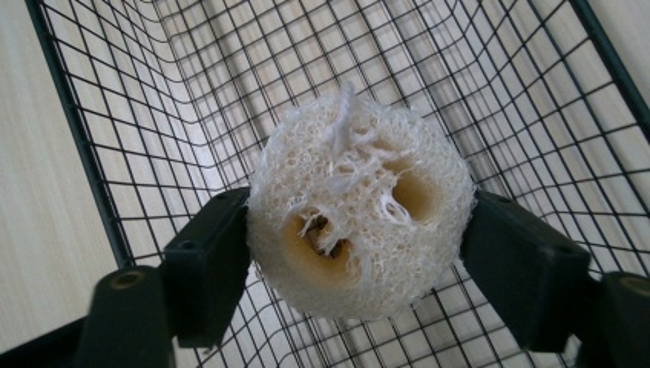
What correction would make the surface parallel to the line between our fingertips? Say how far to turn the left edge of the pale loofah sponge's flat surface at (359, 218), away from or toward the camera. 0 deg.
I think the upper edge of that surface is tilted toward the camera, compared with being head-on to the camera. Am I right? Yes.
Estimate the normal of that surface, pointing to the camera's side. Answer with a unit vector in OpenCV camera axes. [0.01, 0.15, -0.99]
